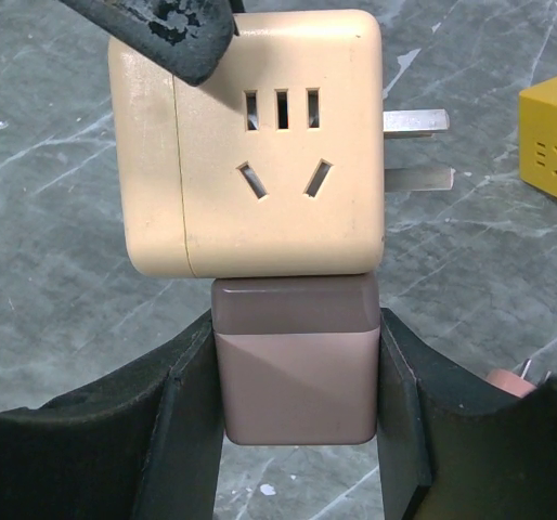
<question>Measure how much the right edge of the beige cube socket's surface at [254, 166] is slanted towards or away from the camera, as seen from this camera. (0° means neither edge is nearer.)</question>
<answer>towards by 9 degrees</answer>
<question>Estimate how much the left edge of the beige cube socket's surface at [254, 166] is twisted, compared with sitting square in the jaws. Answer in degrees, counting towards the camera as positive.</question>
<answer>0</answer>
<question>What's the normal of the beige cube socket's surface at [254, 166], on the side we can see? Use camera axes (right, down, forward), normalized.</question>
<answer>[-0.10, 0.16, -0.98]</answer>
